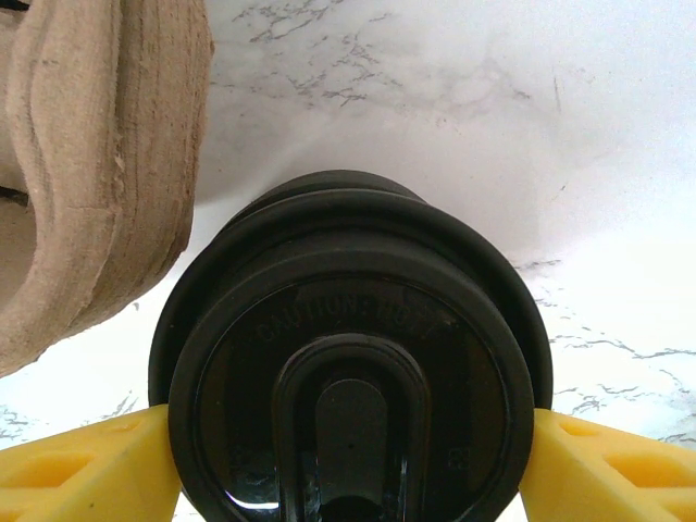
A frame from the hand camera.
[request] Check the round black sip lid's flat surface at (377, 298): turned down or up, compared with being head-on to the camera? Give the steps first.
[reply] Normal (right, down, forward): (0.00, 0.19, -0.98)
Result: down
